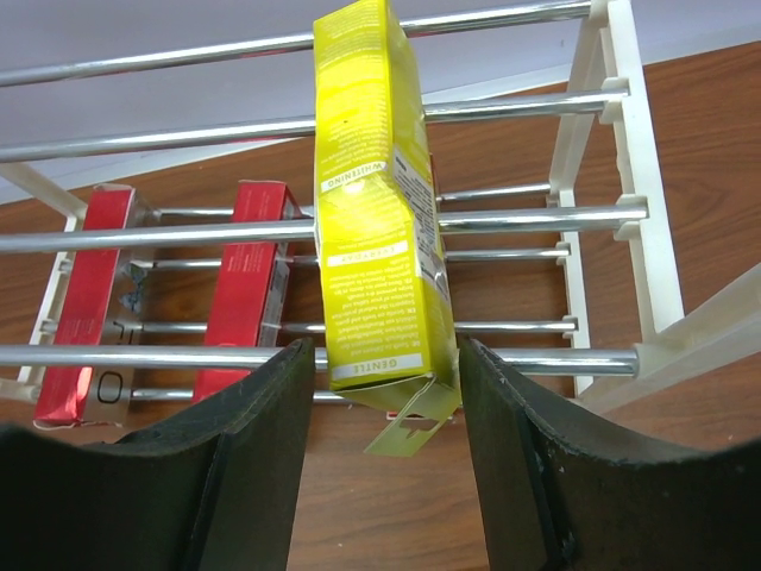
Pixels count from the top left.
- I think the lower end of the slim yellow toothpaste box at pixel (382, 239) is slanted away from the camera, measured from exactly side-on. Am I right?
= No
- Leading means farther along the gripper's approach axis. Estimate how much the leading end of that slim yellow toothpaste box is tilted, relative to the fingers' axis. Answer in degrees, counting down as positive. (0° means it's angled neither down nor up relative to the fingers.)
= -18
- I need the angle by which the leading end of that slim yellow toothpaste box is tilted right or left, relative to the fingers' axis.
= 5° left
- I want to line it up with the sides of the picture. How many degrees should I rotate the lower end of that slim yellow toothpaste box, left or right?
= Turn it 5° left
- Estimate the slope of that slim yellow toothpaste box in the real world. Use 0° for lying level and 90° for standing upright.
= 0°
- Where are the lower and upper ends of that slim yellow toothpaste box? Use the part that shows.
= (401, 456) and (361, 0)
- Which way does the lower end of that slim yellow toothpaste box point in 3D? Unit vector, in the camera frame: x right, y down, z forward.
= [0.08, 0.92, -0.38]
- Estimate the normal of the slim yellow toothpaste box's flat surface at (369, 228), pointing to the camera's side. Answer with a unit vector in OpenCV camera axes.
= [-0.26, -0.35, -0.90]
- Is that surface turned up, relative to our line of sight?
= Yes
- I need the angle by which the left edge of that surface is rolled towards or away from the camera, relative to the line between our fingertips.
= 14° away from the camera
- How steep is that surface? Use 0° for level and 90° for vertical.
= 4°
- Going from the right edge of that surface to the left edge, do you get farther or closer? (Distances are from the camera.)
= Farther
